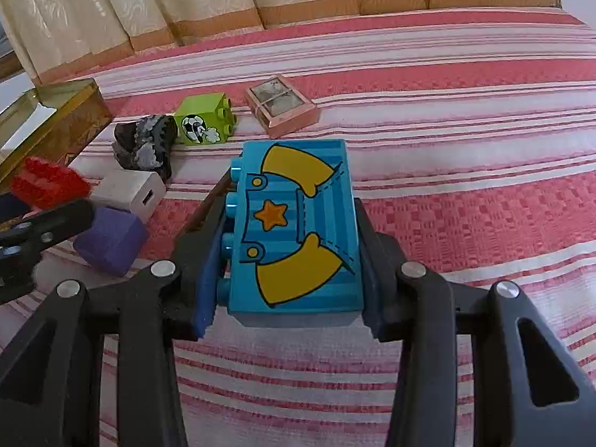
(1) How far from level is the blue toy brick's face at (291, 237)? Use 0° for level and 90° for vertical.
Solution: 15 deg
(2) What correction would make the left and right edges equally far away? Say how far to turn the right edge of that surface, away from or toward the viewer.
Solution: Turn it away from the viewer by 2 deg
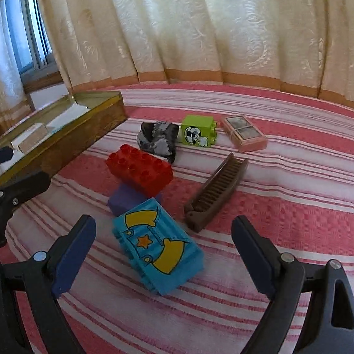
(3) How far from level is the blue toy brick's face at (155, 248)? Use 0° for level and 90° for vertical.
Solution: 1 deg
